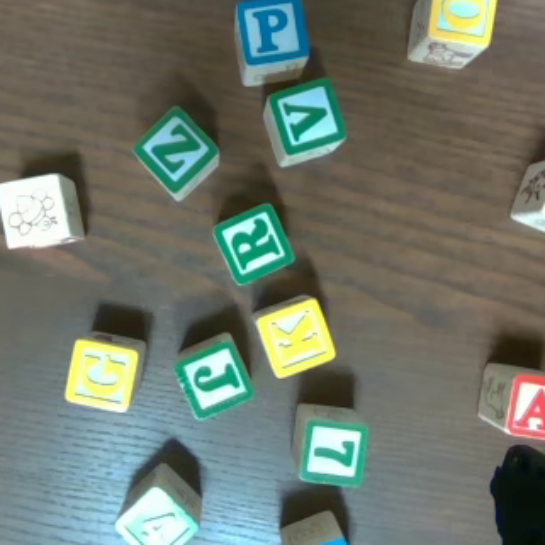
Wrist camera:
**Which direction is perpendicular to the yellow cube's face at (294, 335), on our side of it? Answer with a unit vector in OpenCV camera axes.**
(0.11, 0.01, -0.99)

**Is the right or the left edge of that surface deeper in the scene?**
Right.

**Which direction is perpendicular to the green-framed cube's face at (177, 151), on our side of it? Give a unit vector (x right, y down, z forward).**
(0.10, 0.01, -0.99)

